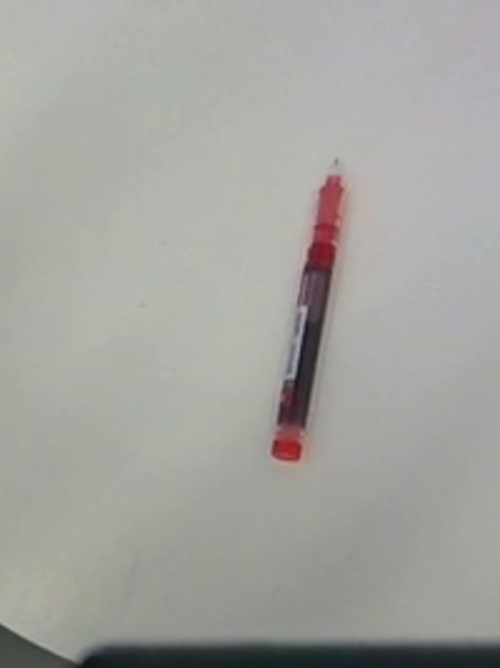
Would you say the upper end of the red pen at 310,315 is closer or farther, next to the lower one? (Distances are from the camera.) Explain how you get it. Ends: upper 338,163; lower 283,461
Axis, lower to upper (right, down, forward): (0.16, -0.91, 0.39)
Result: farther
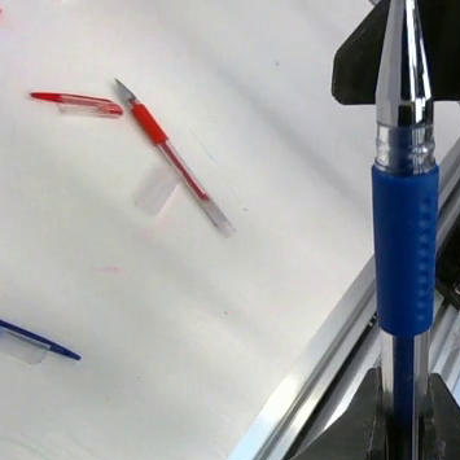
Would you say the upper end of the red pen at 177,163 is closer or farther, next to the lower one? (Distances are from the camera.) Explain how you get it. Ends: upper 116,80; lower 230,235
Axis, lower to upper (right, down, forward): (-0.56, -0.81, 0.19)
Result: farther
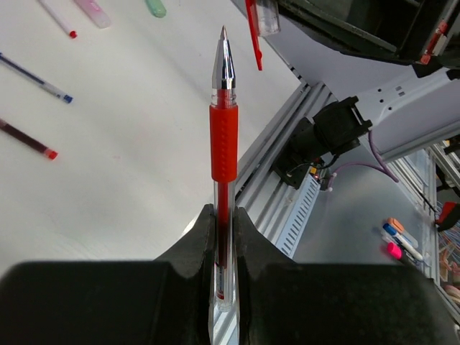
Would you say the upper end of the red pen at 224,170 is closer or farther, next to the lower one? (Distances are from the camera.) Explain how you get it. Ends: upper 223,26; lower 224,310
Axis, lower to upper (right, down, forward): (0.01, -0.91, -0.42)
Result: closer
